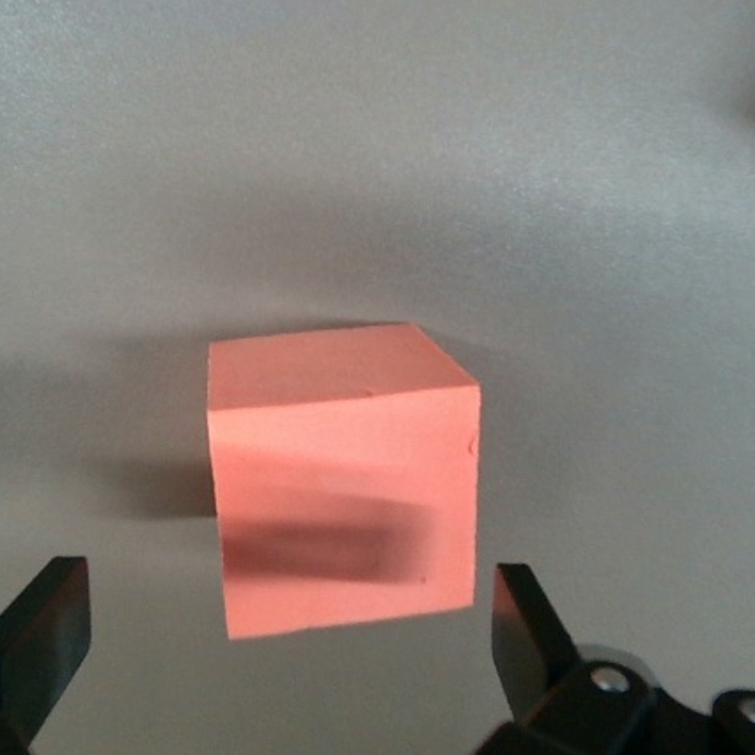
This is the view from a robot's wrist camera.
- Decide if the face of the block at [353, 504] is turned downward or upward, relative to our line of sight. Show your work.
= Normal (right, down, forward): x=0.22, y=0.30, z=-0.93
Result: Down.
